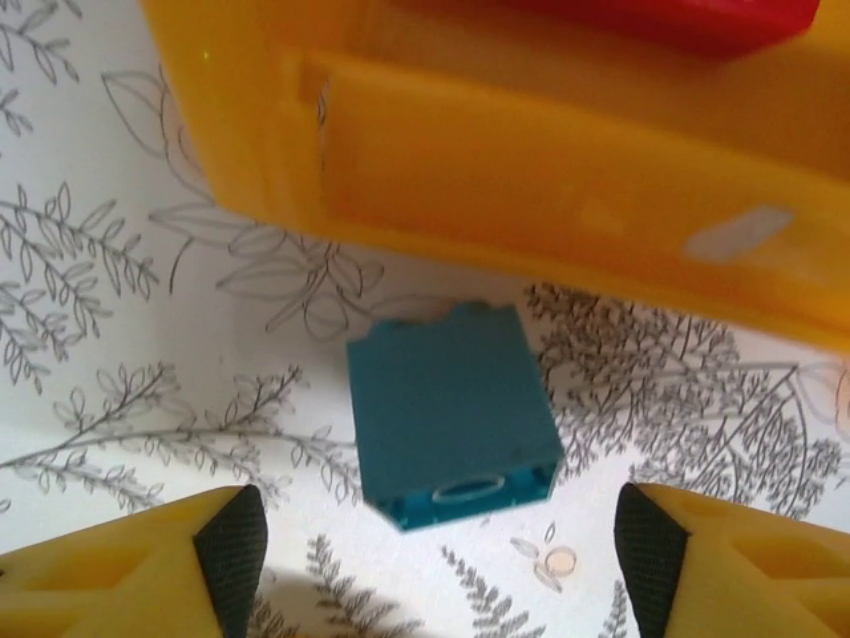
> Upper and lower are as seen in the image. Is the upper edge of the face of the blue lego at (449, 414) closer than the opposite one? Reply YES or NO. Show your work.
Normal (right, down, forward): [-0.15, -0.54, -0.83]
Result: NO
